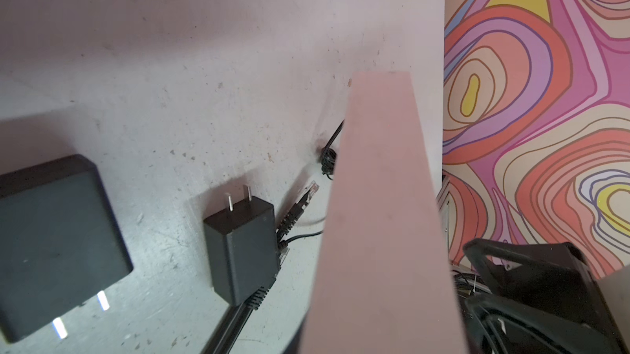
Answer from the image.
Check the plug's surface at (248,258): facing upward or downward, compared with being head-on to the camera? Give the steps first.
Normal (right, down, forward): [0.72, 0.24, -0.66]
Result: down
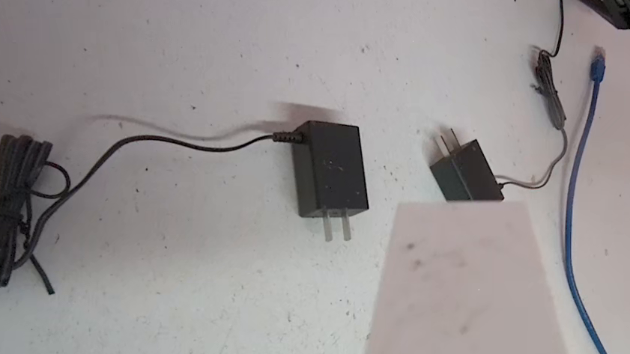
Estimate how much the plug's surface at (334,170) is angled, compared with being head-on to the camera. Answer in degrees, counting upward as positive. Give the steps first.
Normal (right, down, forward): [0.45, -0.25, -0.86]
Result: 17
